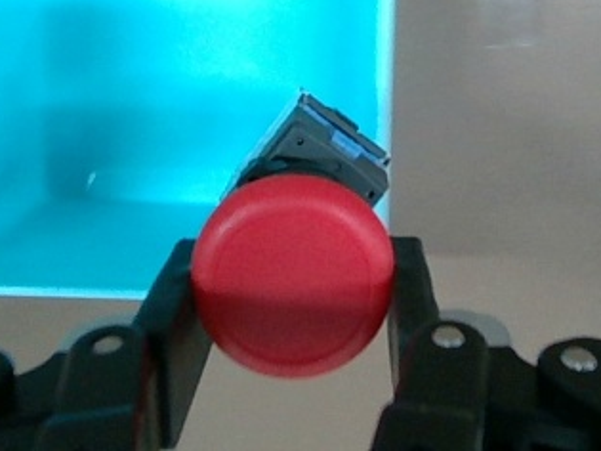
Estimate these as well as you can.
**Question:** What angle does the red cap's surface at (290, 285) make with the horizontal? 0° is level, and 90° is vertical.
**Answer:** 1°

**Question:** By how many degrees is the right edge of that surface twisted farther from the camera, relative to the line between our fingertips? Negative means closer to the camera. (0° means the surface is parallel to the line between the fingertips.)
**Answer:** 0

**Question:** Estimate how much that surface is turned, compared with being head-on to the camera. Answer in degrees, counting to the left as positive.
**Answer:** 4

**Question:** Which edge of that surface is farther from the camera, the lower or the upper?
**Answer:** the lower edge

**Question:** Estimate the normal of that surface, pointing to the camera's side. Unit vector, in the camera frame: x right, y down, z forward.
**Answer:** x=-0.06, y=0.34, z=-0.94

